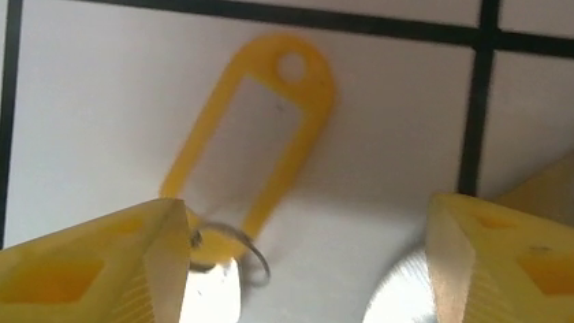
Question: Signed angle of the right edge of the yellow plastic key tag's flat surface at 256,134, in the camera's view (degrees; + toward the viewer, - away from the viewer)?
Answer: 17

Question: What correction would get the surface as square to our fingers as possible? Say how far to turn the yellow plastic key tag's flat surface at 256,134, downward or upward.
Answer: turn it 25° down

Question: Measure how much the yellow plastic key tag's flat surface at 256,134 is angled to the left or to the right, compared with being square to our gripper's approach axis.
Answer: 13° left

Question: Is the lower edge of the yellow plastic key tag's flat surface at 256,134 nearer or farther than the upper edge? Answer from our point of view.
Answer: farther

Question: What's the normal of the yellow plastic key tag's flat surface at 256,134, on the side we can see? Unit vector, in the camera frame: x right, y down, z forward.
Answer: x=-0.23, y=0.26, z=-0.94

